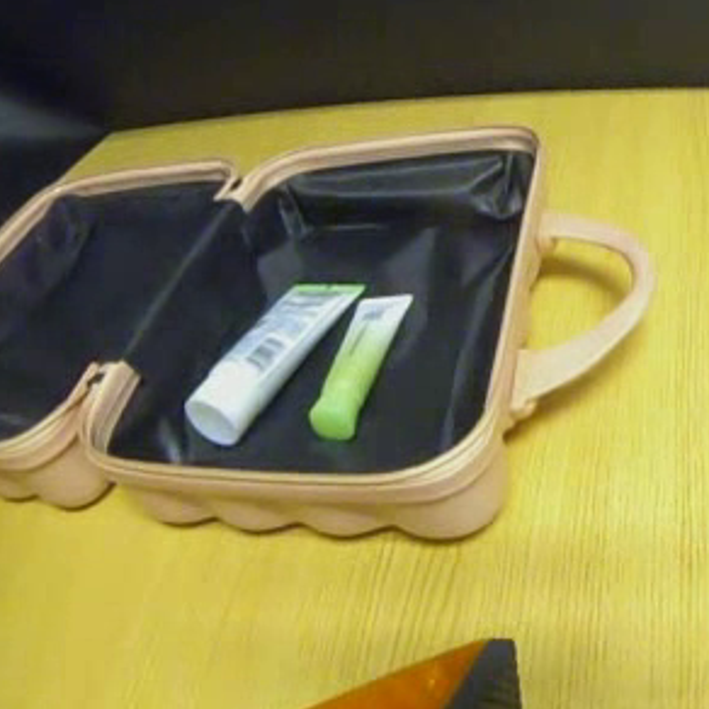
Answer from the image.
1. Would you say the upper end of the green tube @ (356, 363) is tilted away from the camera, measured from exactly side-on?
yes
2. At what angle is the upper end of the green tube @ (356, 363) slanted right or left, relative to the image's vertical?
23° right
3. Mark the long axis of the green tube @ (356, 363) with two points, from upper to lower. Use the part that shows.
(390, 290) and (326, 438)
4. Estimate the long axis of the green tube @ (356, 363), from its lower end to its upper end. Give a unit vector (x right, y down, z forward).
[0.28, -0.68, 0.67]
